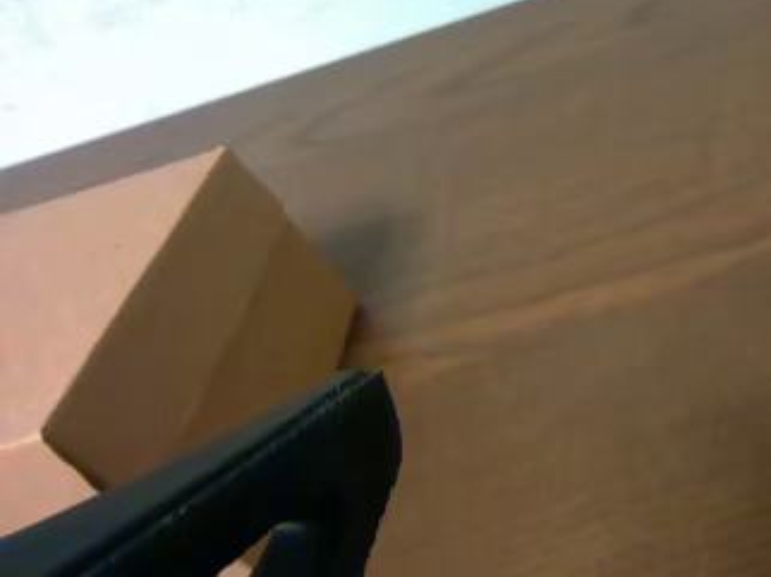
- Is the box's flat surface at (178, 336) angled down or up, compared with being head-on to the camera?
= up
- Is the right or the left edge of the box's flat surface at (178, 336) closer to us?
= left
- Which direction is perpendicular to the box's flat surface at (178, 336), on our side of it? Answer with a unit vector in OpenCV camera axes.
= [0.86, -0.25, -0.45]
